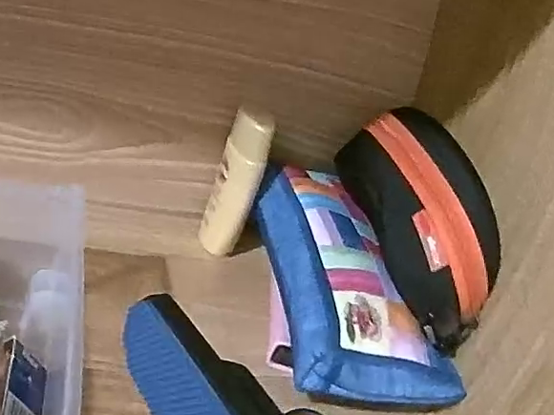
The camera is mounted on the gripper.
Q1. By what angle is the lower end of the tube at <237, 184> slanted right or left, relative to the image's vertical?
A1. Left by 18°.

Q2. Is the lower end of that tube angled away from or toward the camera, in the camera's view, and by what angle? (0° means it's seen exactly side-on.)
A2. Away by 27°.

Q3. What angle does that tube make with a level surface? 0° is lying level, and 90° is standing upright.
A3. 89°.

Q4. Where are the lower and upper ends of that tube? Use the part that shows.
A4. <211, 256> and <259, 110>

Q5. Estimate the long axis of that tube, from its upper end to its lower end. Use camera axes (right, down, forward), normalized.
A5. x=-0.33, y=0.82, z=0.46

